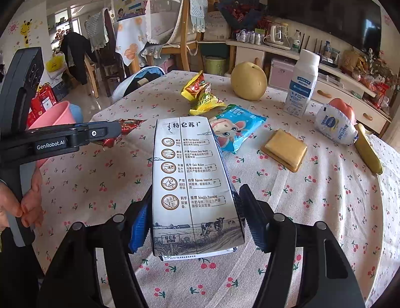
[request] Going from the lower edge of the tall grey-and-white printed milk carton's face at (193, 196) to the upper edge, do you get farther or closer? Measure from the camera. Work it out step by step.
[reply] Normal (right, down, forward): x=0.04, y=-0.64, z=-0.77
Result: farther
